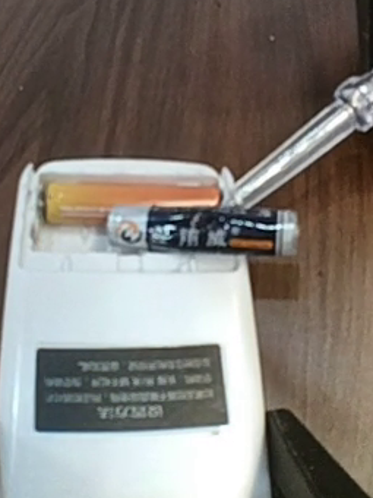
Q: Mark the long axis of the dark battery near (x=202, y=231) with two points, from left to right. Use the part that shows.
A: (x=107, y=228) and (x=297, y=233)
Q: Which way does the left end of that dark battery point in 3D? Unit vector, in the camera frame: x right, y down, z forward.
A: (-0.99, -0.04, 0.15)
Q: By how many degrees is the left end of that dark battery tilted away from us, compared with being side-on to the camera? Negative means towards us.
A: 7
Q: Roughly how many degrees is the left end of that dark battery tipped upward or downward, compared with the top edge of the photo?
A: 1 degree upward
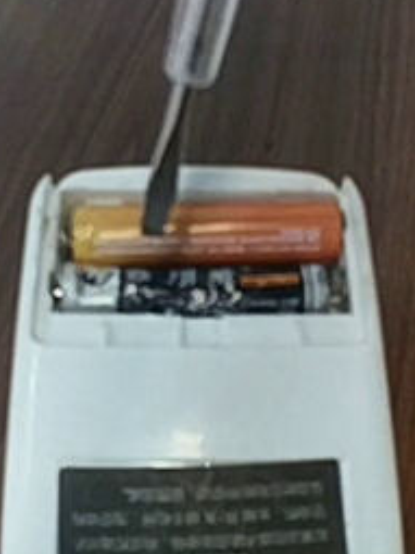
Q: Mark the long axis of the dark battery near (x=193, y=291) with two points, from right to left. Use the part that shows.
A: (x=331, y=291) and (x=55, y=289)
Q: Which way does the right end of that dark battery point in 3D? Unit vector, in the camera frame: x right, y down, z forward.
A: (1.00, 0.01, 0.06)
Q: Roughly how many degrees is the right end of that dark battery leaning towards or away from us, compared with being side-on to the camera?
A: 2 degrees away from us
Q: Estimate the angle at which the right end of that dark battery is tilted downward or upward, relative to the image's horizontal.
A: 1 degree downward
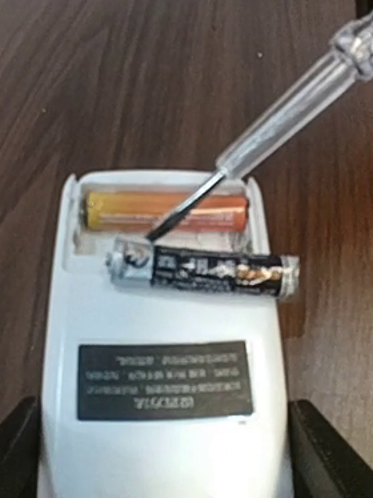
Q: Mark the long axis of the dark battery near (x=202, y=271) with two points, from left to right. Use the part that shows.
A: (x=107, y=261) and (x=298, y=278)
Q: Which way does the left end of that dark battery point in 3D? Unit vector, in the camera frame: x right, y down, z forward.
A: (-0.99, -0.09, 0.06)
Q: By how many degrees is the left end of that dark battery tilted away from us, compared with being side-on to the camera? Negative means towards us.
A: 1
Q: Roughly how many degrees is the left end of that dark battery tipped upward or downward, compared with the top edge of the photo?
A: 5 degrees upward
